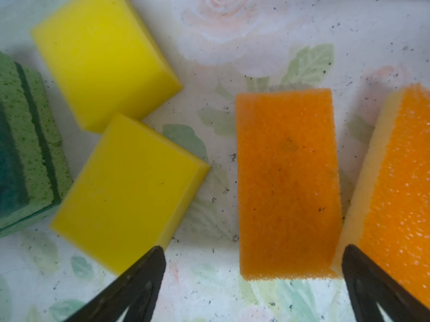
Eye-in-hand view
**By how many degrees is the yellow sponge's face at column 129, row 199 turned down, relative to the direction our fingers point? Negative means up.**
-31

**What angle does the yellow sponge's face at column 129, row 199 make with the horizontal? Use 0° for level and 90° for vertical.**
1 degree

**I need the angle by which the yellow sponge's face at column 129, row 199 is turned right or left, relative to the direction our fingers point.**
Left by 5 degrees

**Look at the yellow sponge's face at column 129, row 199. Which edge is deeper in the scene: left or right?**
The left edge

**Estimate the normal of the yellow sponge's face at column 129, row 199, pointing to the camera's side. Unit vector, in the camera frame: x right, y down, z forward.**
[-0.28, -0.04, -0.96]

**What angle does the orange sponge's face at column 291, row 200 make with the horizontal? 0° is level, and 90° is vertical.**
2 degrees

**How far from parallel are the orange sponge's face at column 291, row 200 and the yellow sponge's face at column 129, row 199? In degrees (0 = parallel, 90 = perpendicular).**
3 degrees

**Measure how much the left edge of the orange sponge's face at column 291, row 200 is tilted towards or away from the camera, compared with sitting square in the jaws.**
Away from the camera by 3 degrees

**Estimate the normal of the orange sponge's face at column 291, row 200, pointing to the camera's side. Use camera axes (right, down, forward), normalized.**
[-0.25, -0.08, -0.97]

